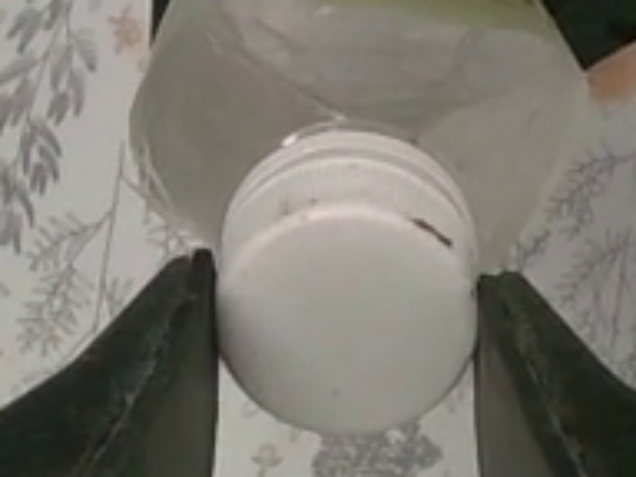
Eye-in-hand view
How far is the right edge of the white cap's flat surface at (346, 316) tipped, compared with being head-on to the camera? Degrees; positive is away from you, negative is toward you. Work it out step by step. Normal (right, down, forward): (0.00, 0.41, -0.91)
Result: 1
